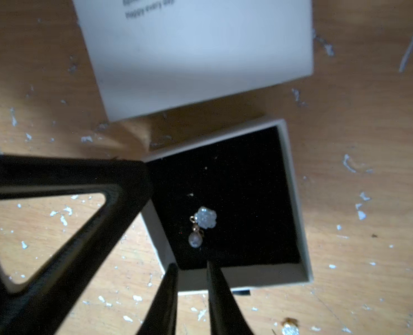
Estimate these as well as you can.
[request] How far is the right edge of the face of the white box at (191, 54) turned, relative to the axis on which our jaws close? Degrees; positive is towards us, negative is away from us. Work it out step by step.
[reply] Normal (right, down, forward): [-0.09, 0.32, -0.94]
Line between the fingertips: [0.99, 0.01, 0.10]
Result: 10
